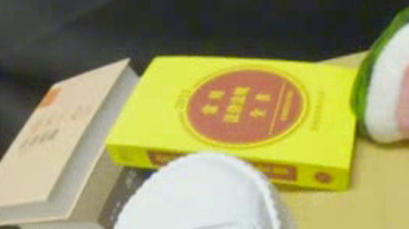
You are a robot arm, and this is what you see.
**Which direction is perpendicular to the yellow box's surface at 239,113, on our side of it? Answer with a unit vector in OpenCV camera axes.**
[-0.17, -0.70, -0.69]

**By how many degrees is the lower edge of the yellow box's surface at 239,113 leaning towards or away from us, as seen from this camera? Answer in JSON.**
{"direction": "towards", "degrees": 45}

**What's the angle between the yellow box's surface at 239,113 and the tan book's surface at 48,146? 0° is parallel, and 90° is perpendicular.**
19°

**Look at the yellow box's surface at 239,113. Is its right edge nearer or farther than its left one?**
nearer

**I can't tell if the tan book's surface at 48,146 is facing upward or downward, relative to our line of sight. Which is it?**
up

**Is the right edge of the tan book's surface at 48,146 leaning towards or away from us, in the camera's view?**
towards

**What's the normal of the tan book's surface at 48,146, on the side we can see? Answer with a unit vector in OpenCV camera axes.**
[-0.46, -0.71, -0.53]

